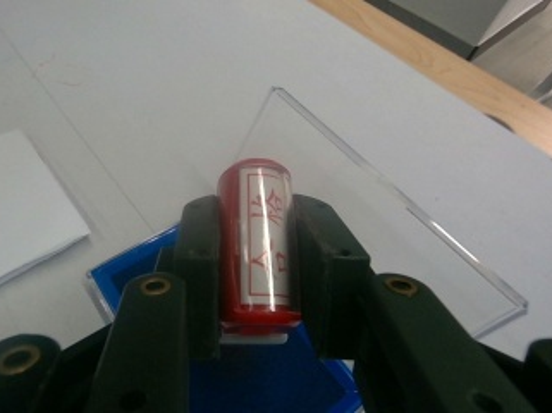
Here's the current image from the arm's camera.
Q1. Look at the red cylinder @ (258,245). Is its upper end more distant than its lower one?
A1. yes

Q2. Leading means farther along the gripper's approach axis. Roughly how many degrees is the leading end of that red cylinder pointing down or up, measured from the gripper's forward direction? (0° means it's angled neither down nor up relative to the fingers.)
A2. up by 50 degrees

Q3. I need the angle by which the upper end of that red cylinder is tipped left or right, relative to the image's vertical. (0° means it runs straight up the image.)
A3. left by 1 degree

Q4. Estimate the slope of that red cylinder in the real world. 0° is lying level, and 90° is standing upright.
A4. 12 degrees

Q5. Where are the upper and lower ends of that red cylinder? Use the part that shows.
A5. (257,159) and (259,335)

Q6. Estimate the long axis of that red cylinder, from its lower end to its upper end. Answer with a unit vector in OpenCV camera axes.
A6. x=-0.03, y=-0.92, z=0.38

